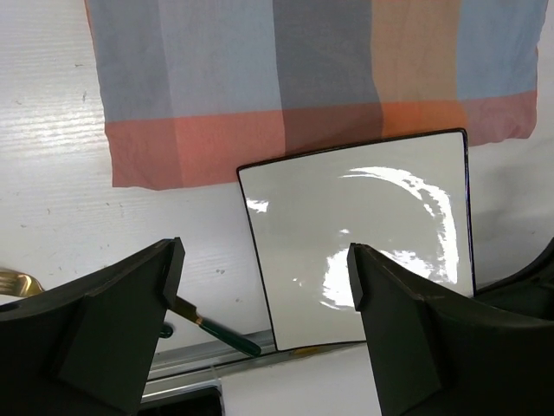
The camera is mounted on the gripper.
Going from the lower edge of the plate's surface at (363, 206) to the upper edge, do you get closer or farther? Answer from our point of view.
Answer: Closer.
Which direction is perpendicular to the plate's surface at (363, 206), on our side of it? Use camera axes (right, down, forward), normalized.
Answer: (-0.14, 0.38, -0.91)
